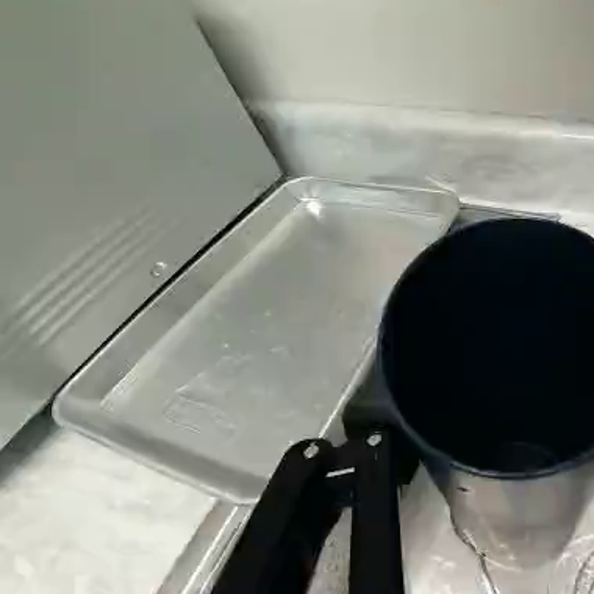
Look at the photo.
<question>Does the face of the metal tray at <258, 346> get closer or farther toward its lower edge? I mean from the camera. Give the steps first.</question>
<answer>Normal (right, down, forward): x=-0.45, y=-0.64, z=-0.63
Result: closer</answer>
